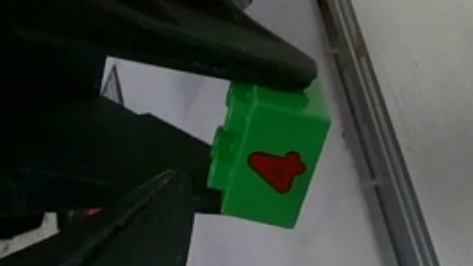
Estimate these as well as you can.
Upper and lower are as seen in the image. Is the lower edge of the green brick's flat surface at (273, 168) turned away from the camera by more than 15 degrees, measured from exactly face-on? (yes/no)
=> Yes
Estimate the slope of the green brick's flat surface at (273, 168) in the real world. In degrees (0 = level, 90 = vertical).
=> 69 degrees
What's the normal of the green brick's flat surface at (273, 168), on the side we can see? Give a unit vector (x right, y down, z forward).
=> [-0.02, 0.41, -0.91]
